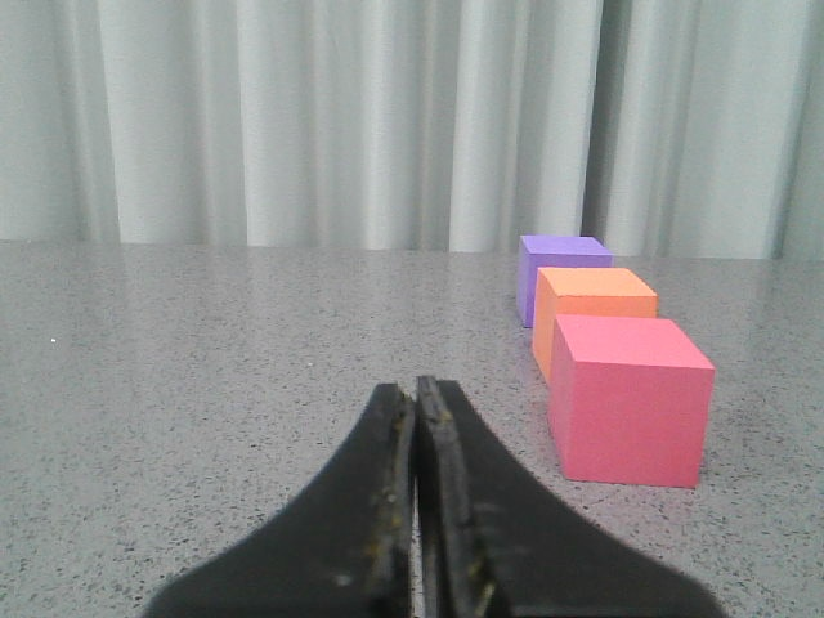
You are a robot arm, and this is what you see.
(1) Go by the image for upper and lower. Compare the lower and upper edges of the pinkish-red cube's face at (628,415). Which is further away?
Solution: Lower
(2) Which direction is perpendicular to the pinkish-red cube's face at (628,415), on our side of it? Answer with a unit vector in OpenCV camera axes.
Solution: x=-0.09, y=0.33, z=-0.94
